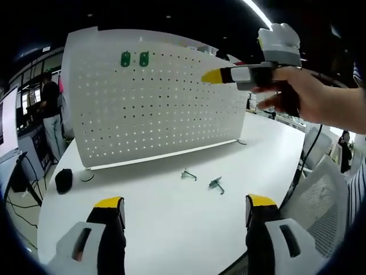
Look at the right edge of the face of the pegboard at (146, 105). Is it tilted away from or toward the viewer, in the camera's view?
Away
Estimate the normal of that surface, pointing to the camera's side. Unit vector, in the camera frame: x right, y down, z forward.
x=0.48, y=0.36, z=-0.80
